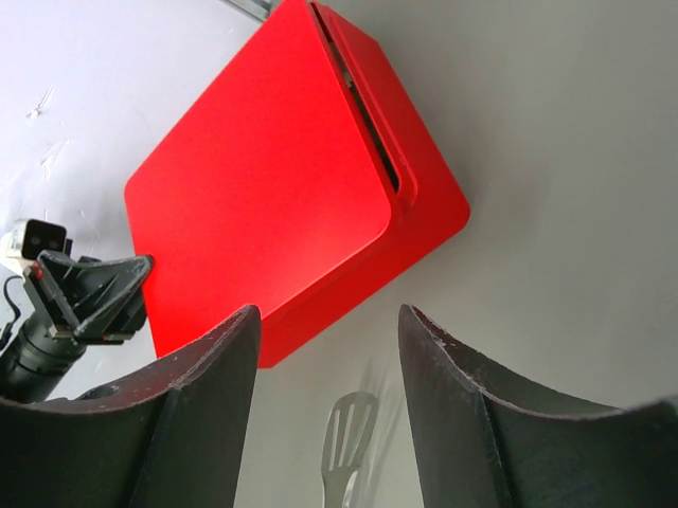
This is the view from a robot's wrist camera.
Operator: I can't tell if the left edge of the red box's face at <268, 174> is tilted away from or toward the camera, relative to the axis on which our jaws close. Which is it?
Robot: Away from the camera.
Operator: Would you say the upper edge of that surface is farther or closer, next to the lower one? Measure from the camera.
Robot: Farther.
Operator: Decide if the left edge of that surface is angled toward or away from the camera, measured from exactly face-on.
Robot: Away from the camera.
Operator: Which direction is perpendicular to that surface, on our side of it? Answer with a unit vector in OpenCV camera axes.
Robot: [-0.61, -0.10, -0.78]
